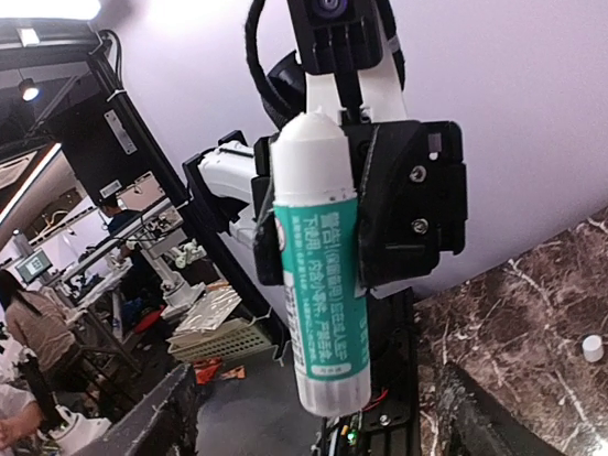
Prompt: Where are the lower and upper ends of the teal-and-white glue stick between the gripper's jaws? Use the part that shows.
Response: (x=338, y=416) and (x=304, y=113)

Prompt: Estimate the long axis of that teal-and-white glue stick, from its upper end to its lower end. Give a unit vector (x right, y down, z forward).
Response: x=0.12, y=0.97, z=0.20

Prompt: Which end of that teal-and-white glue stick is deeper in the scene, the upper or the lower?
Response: lower

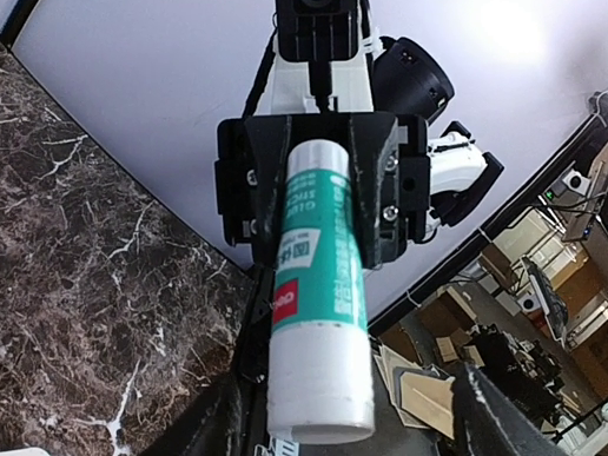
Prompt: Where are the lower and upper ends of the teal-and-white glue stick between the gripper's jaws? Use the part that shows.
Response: (x=322, y=444) and (x=315, y=139)

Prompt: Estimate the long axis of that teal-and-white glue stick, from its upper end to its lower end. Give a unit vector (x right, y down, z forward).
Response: x=-0.01, y=0.76, z=-0.64

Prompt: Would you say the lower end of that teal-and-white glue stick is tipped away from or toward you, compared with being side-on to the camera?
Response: toward

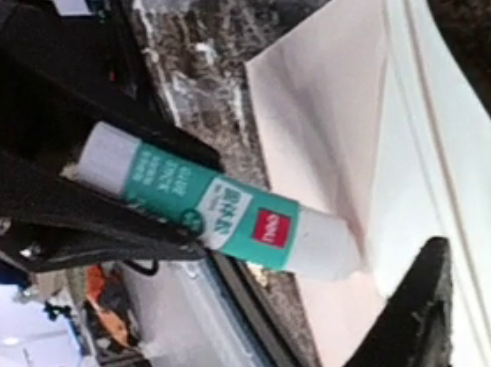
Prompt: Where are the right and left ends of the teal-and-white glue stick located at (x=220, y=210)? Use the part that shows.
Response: (x=360, y=263) and (x=85, y=145)

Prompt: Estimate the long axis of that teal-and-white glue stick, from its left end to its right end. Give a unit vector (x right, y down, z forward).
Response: x=0.92, y=0.37, z=0.09

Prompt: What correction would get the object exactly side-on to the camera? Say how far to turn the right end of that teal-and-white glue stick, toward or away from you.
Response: turn it toward me by 4 degrees

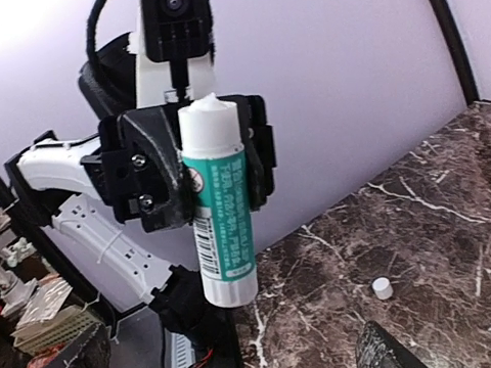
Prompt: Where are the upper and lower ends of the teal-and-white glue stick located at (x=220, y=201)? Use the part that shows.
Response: (x=208, y=94) and (x=232, y=307)

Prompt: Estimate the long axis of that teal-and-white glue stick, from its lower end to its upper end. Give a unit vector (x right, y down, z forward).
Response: x=-0.08, y=-0.94, z=-0.33

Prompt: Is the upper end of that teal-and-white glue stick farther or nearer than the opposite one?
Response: nearer

